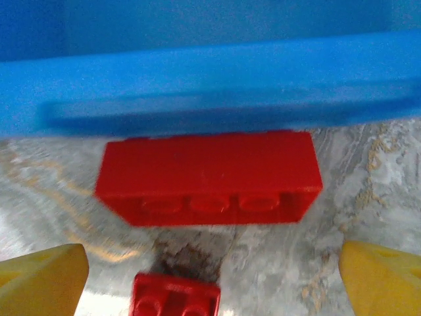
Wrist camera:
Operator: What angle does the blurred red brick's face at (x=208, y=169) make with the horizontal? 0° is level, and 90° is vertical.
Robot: 33 degrees.
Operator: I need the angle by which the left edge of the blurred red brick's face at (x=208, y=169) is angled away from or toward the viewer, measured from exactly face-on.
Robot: Away from the viewer by 6 degrees.
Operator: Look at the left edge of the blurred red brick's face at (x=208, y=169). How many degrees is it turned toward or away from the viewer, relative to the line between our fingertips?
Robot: Away from the viewer by 4 degrees.
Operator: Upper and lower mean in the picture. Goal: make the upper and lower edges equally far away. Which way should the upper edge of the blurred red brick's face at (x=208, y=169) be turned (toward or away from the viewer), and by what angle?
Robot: Turn it toward the viewer by 26 degrees.
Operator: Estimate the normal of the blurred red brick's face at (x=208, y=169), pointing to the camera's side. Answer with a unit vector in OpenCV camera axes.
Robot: [-0.09, -0.48, -0.87]
